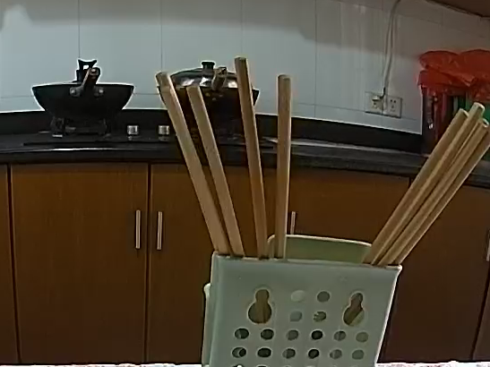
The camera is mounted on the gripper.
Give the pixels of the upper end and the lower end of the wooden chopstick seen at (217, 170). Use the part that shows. (192, 85) and (239, 256)
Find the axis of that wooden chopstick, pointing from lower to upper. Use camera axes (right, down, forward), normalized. x=-0.18, y=-0.84, z=-0.52
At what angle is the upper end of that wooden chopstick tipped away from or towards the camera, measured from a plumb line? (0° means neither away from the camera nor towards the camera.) towards by 24 degrees
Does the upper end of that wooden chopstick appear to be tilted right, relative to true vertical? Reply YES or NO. NO
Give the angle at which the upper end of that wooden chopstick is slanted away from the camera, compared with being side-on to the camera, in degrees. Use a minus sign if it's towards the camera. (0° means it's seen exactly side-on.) -30
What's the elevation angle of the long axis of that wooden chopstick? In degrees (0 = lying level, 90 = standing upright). 62 degrees
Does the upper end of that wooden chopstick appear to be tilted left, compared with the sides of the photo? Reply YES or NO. YES
